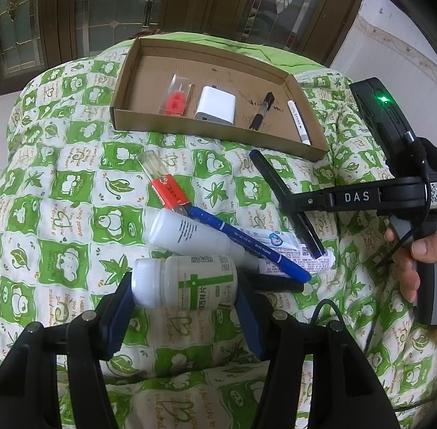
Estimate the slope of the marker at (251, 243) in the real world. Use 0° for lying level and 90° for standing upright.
1°.
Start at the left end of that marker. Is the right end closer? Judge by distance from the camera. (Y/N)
N
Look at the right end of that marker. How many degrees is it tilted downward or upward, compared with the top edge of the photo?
31° downward.
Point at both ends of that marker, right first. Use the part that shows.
(310, 279) and (190, 208)
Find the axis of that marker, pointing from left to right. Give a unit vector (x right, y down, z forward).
[0.86, 0.50, 0.13]
